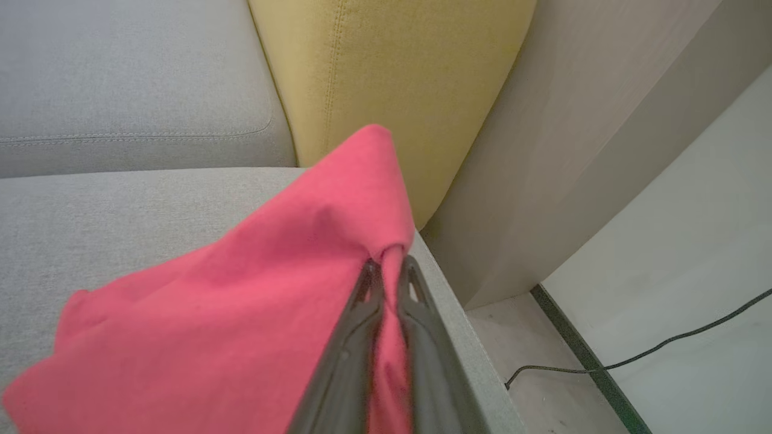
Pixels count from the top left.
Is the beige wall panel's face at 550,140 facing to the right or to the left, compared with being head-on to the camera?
Left
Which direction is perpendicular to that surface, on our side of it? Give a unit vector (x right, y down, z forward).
x=-0.82, y=0.24, z=-0.51
